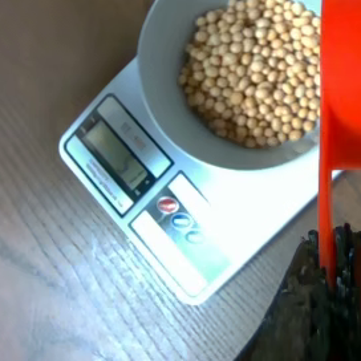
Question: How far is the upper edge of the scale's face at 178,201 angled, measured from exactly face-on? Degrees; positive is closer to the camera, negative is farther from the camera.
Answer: 11

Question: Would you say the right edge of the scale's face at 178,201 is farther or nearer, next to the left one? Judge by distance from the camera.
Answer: nearer

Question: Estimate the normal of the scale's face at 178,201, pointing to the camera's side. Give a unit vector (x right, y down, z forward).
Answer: x=-0.45, y=0.13, z=-0.88

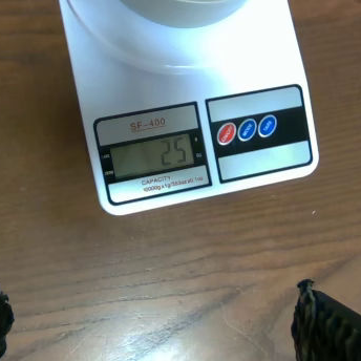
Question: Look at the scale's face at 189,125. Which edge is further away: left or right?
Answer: the right edge

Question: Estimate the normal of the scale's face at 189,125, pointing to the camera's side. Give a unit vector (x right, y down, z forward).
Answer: x=0.20, y=0.00, z=-0.98

